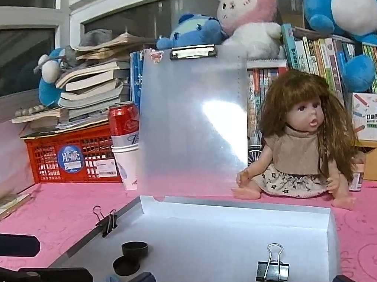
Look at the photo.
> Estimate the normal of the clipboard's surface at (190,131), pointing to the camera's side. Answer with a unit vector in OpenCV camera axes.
x=-0.24, y=-0.21, z=-0.95
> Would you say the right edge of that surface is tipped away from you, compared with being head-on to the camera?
No
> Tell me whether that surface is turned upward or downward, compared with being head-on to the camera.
Up
